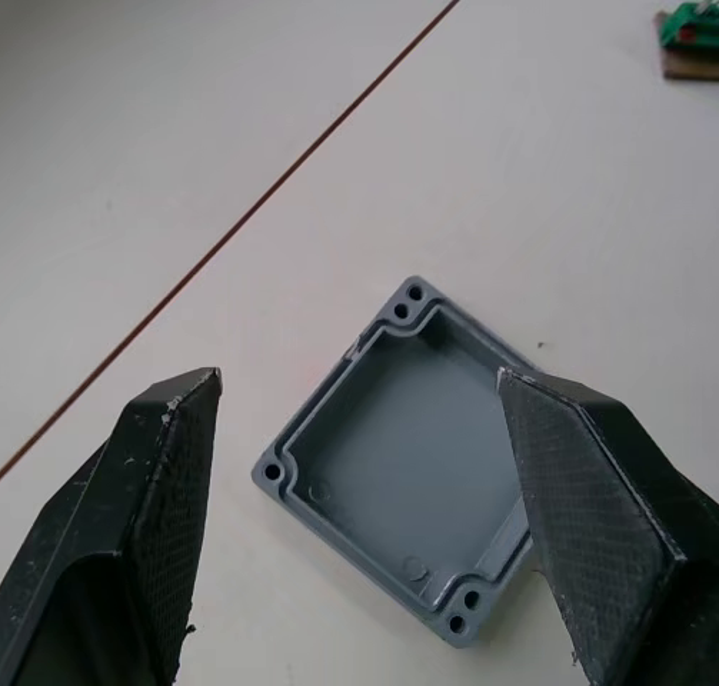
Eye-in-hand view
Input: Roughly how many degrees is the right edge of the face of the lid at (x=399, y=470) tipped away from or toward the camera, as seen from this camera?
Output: Away by 13 degrees.
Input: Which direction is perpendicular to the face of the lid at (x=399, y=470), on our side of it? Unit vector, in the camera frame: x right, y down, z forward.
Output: (0.16, -0.29, -0.94)
